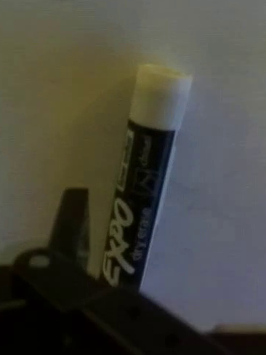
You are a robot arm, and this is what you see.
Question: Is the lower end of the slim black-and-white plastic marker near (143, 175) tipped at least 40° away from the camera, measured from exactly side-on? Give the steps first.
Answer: Ends: lower (115, 285); upper (169, 68)
Axis, upper to lower (right, down, forward): x=-0.22, y=0.91, z=0.34
Result: nope

